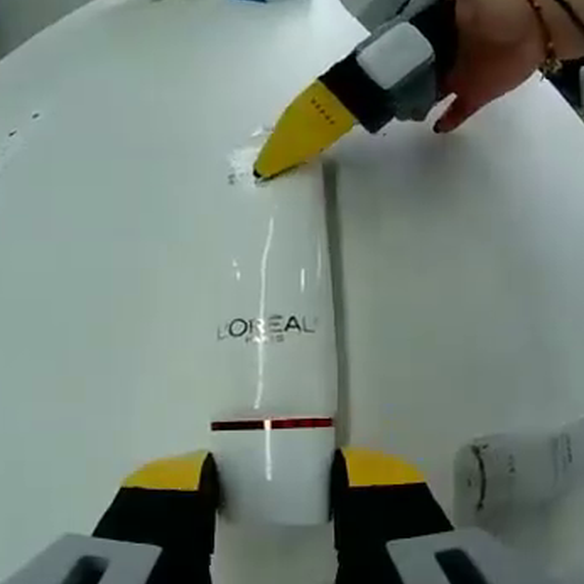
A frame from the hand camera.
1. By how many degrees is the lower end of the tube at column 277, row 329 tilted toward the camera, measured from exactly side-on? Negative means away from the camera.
34
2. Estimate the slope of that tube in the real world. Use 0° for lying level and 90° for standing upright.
0°
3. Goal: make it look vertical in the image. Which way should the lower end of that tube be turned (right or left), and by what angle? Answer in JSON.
{"turn": "right", "degrees": 1}
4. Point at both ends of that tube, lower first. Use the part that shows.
column 273, row 524 and column 277, row 132
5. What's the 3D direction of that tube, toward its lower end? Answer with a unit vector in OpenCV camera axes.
[0.01, 0.86, -0.51]
